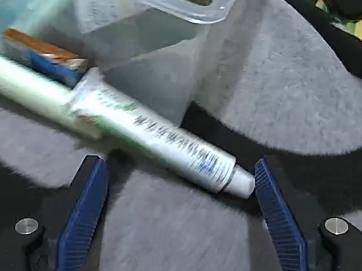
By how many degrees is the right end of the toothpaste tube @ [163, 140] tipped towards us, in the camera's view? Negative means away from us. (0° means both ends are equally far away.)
-1
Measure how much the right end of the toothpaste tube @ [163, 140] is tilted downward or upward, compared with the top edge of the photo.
31° downward.
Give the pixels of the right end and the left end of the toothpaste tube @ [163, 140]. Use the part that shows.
[252, 192] and [76, 85]
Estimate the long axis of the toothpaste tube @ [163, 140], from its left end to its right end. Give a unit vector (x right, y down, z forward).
[0.85, 0.52, 0.06]
